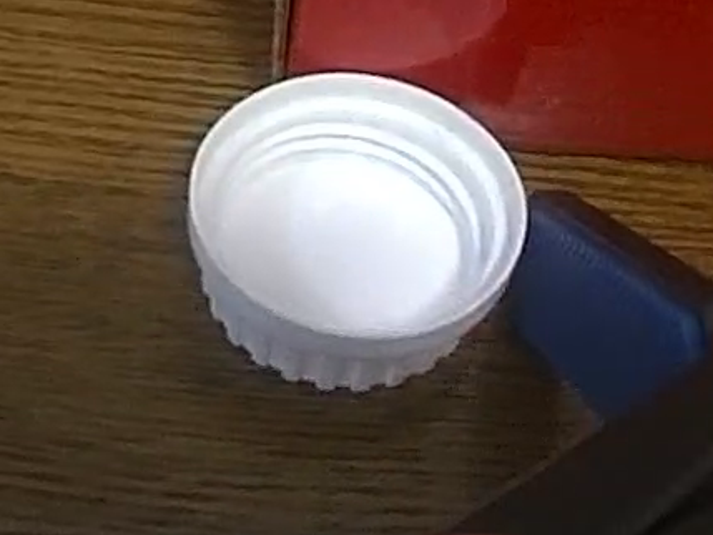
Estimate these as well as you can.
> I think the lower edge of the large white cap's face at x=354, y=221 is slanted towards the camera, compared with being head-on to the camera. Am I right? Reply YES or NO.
YES
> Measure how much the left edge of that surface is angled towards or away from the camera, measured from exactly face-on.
7° towards
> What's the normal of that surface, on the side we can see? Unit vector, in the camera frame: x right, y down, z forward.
(0.11, -0.50, -0.86)
